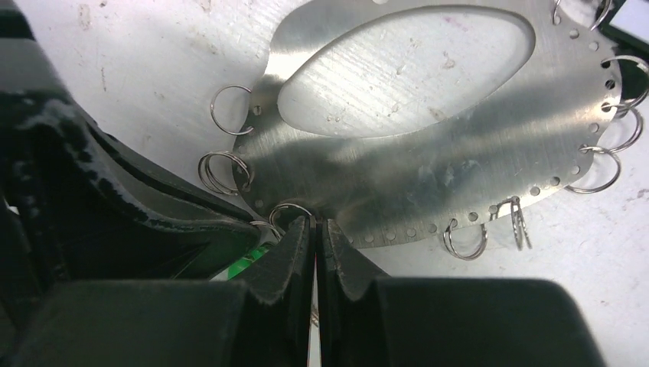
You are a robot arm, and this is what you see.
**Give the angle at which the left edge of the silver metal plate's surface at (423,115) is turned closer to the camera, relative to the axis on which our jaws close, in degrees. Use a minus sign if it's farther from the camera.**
-5

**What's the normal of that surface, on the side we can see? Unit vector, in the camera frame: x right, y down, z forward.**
(-0.07, 0.10, -0.99)

